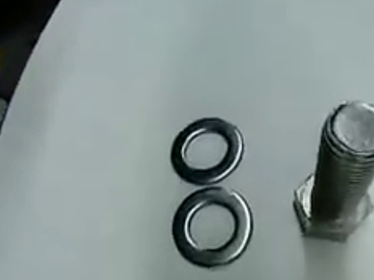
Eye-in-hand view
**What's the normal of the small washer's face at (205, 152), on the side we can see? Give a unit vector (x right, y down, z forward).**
(-0.26, -0.52, -0.81)

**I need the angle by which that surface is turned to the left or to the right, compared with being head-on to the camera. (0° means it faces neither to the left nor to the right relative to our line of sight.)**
15 degrees left

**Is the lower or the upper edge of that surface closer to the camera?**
lower

